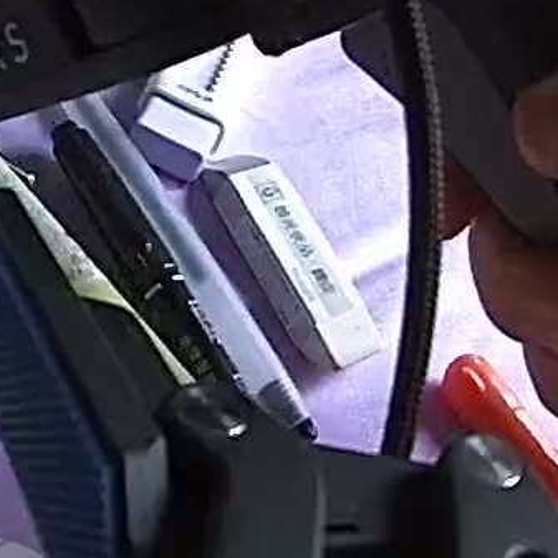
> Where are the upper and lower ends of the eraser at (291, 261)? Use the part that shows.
(223, 153) and (354, 370)
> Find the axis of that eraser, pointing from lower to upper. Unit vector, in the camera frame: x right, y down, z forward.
[-0.51, -0.80, 0.32]
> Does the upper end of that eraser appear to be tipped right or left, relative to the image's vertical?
Left.
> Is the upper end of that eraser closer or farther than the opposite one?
Farther.
